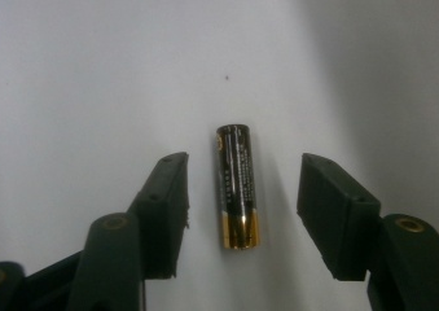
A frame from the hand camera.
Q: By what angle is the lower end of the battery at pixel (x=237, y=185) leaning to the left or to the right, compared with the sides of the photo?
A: To the right by 5 degrees.
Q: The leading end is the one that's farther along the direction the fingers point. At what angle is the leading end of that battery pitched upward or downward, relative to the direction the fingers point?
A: Upward by 62 degrees.
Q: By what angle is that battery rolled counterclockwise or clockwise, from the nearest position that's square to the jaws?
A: Counterclockwise by 6 degrees.
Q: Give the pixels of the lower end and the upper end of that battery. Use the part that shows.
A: (x=242, y=249) and (x=231, y=124)
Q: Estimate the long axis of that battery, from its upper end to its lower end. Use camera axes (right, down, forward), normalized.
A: [0.08, 0.98, -0.18]
